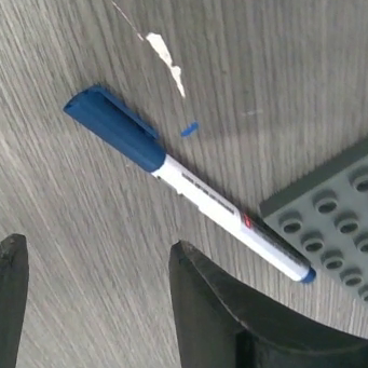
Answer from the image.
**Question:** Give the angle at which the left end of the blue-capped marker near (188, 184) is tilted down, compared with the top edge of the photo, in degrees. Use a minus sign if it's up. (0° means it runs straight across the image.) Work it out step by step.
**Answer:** Ends: left (75, 92); right (310, 284)
Result: -39

